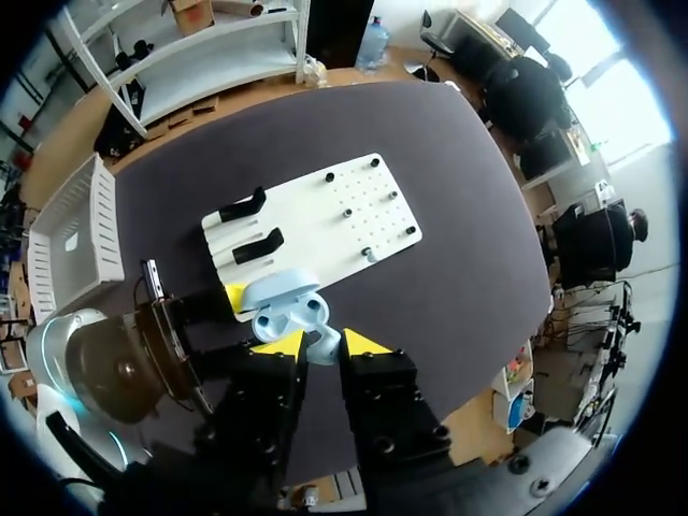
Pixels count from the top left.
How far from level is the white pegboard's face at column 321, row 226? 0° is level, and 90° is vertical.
0°

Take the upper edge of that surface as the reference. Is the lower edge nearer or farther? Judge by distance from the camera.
nearer

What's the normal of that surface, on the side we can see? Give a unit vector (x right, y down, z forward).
(0.21, -0.13, -0.97)

